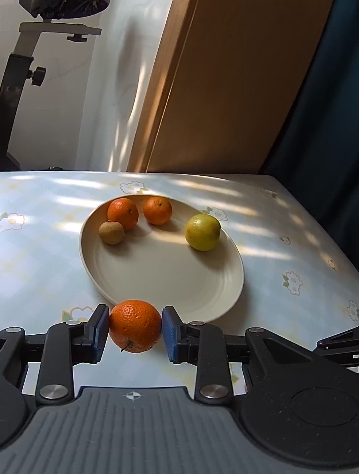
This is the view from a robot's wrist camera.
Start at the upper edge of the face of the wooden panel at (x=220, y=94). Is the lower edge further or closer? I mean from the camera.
Further.
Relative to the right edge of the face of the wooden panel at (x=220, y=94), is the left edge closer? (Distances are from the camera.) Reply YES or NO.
YES
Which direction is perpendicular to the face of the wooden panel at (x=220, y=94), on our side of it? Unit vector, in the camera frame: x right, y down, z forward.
[0.40, 0.73, -0.56]
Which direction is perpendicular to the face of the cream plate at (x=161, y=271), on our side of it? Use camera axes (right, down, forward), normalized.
[0.32, -0.68, -0.65]
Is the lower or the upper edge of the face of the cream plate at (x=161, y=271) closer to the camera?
The lower edge.
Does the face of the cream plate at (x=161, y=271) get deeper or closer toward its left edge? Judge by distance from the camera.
Closer.
